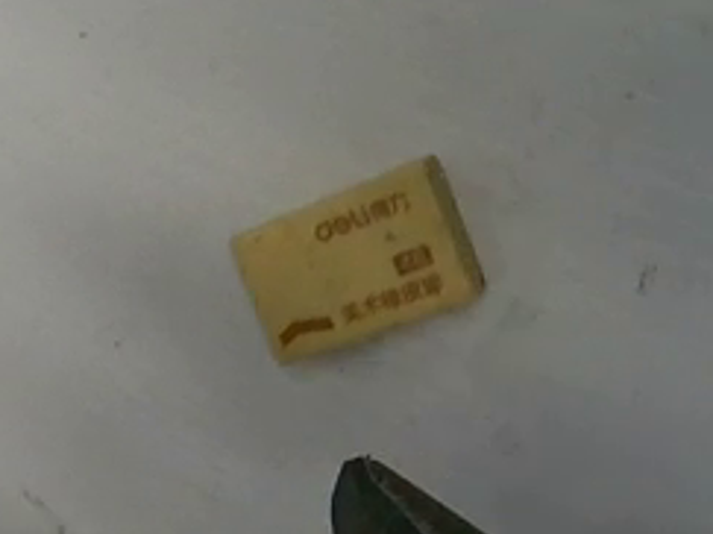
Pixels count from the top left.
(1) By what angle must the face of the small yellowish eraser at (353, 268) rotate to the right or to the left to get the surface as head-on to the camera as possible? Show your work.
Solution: Normal (right, down, forward): [-0.27, 0.18, -0.95]
Result: Turn it right by 16 degrees
